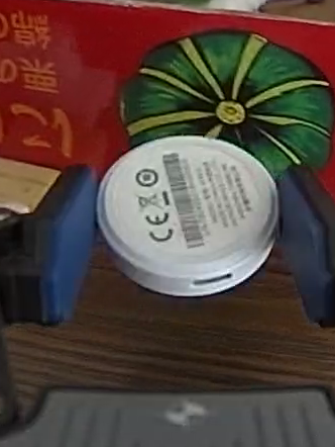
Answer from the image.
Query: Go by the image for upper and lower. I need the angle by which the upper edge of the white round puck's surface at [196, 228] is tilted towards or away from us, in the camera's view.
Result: away by 41°
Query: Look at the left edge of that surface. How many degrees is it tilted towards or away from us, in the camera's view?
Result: away by 2°
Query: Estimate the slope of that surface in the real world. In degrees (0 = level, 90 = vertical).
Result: 7°
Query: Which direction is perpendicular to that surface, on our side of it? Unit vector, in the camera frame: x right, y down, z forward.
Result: (-0.05, -0.66, -0.75)
